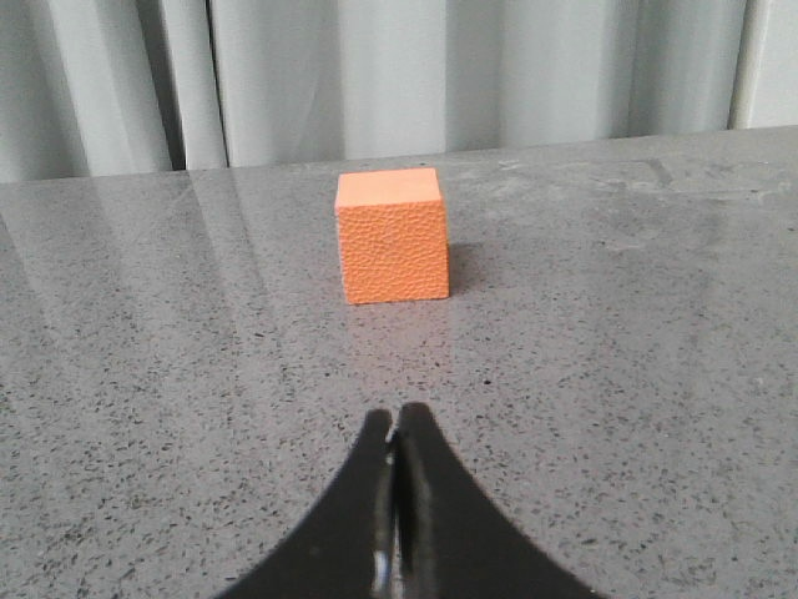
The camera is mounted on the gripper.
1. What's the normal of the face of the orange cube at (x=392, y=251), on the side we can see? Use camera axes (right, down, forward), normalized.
(0.02, 0.48, -0.88)
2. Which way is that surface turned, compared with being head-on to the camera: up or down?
down
